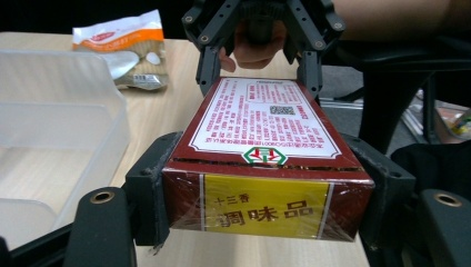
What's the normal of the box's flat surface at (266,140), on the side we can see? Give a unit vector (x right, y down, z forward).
(0.02, -0.87, -0.50)
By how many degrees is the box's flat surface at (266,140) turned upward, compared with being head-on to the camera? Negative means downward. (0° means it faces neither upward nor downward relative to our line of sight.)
59
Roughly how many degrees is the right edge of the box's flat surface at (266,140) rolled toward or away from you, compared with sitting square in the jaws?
1 degree away.
